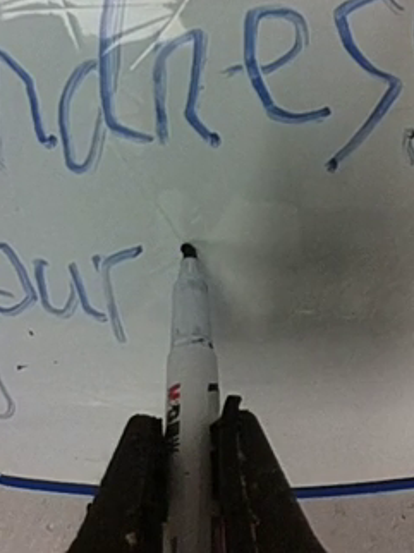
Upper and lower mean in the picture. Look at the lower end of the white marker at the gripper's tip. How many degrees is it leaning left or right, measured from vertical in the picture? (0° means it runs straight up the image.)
0 degrees
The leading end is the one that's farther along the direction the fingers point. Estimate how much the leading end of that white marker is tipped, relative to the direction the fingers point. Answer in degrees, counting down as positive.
7
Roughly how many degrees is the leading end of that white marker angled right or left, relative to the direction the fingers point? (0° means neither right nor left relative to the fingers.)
0 degrees
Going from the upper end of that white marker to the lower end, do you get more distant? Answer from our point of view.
nope
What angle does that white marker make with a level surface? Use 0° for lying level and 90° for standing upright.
34 degrees
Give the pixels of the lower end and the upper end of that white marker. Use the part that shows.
(191, 552) and (190, 244)
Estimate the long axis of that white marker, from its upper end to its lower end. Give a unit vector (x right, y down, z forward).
[0.03, 0.53, -0.85]
